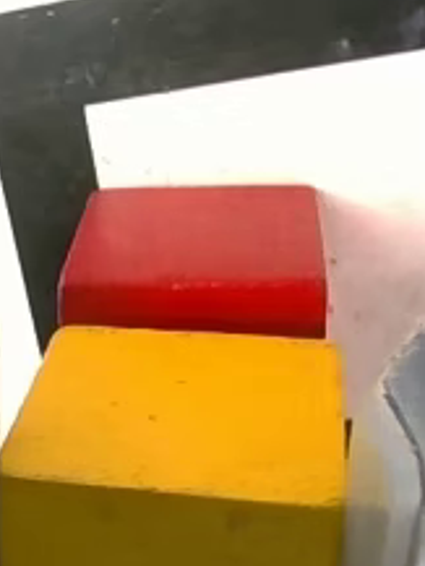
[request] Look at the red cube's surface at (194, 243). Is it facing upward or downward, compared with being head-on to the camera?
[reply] up
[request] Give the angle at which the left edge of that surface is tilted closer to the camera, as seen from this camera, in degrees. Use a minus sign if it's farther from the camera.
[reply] -2
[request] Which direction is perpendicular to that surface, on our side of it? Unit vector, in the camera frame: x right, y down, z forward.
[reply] [0.00, -0.89, -0.45]
